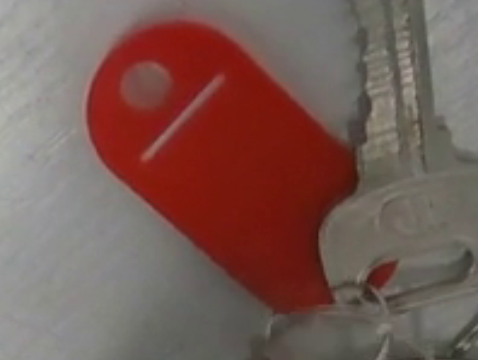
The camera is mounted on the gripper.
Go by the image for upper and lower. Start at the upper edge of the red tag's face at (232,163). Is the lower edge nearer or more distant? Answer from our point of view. more distant
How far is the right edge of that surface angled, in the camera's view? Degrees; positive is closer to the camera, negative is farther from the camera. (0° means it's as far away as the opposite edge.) -4
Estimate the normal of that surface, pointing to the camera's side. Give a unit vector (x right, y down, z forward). [0.06, 0.44, -0.90]
